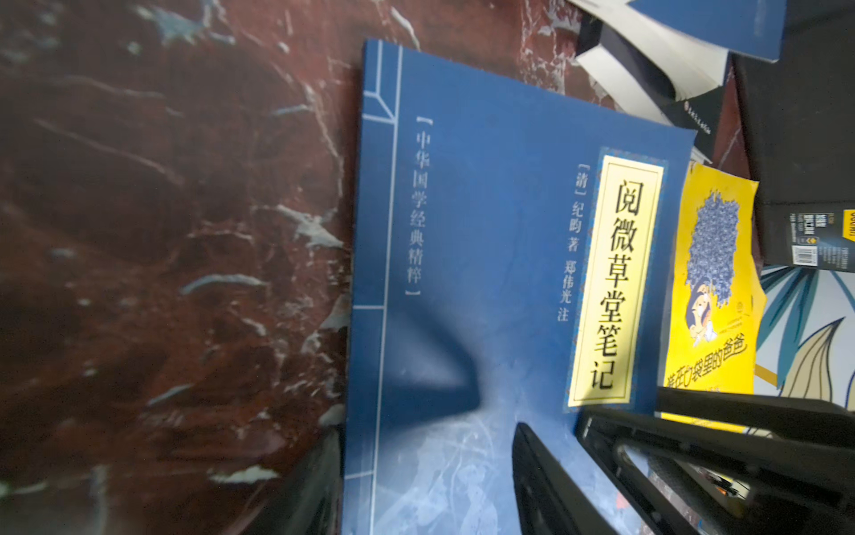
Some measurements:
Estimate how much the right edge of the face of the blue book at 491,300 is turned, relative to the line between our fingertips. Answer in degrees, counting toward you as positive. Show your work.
Normal (right, down, forward): (0.33, 0.12, -0.94)
Line between the fingertips: (1.00, 0.00, 0.00)
Result: -19

